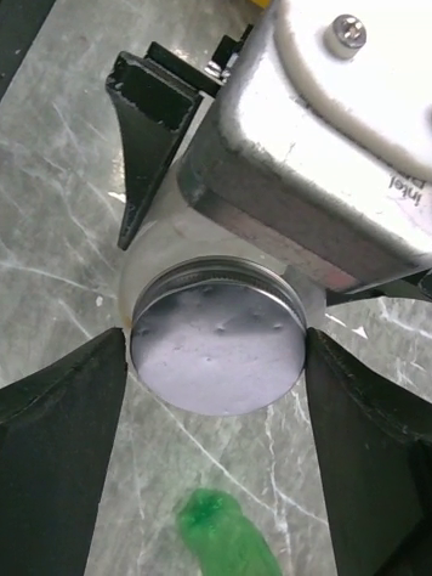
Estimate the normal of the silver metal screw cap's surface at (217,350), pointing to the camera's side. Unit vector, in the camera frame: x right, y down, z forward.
x=-0.02, y=0.49, z=-0.87
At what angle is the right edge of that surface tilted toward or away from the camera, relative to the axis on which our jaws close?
1° away from the camera
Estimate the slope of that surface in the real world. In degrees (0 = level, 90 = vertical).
32°
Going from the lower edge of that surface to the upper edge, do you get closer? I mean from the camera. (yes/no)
Yes
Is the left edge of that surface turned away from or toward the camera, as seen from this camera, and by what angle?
1° away from the camera
